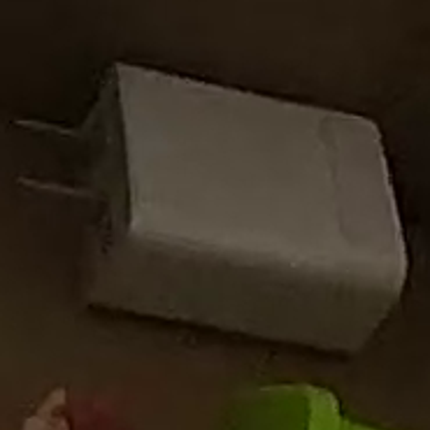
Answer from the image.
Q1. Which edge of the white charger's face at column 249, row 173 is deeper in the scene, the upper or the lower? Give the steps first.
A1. Normal (right, down, forward): [0.36, -0.60, -0.72]
Result: The upper edge

